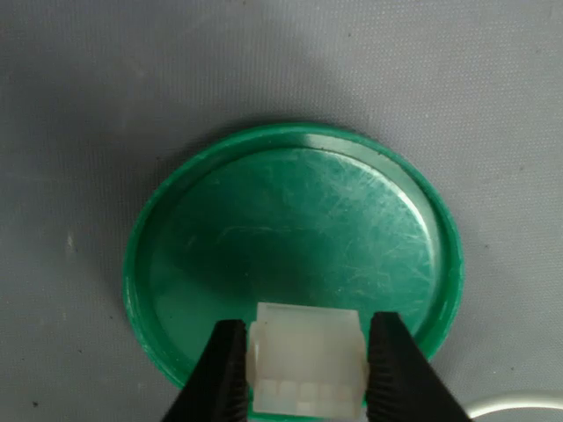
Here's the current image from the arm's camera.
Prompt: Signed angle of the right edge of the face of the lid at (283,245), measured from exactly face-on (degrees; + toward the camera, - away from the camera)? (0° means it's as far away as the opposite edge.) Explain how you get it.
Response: Normal (right, down, forward): (0.01, 0.39, -0.92)
Result: -1

